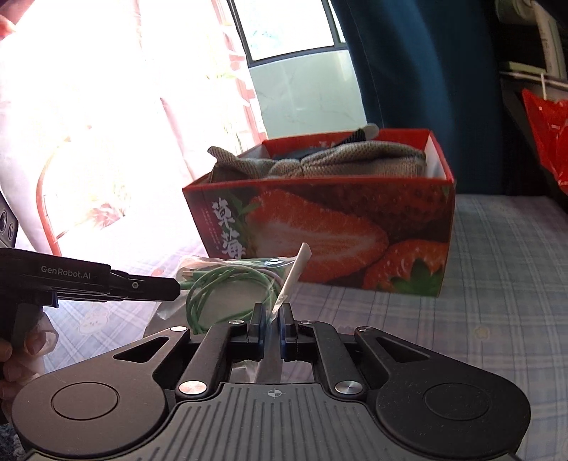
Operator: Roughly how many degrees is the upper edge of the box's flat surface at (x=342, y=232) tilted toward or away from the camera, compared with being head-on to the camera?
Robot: 30 deg toward
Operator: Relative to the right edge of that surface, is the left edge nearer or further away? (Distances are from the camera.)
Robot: Further away
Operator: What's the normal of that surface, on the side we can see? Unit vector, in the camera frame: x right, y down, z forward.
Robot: [-0.43, 0.49, -0.76]
